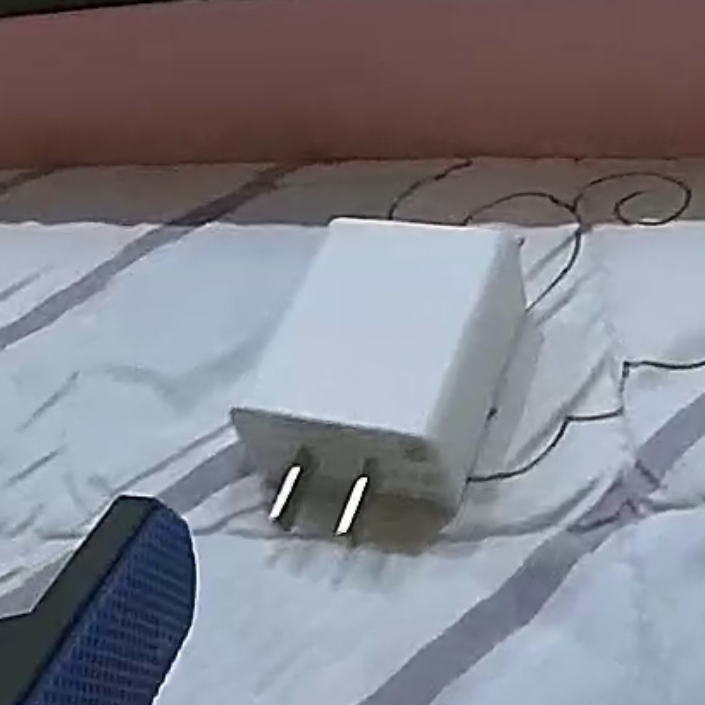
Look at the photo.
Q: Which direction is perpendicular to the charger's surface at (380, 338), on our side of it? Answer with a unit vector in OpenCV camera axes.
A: (-0.23, -0.67, -0.71)
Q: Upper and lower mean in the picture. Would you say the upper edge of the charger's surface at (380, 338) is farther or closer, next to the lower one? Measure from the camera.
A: farther
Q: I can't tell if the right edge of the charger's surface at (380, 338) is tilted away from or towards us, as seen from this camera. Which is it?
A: towards
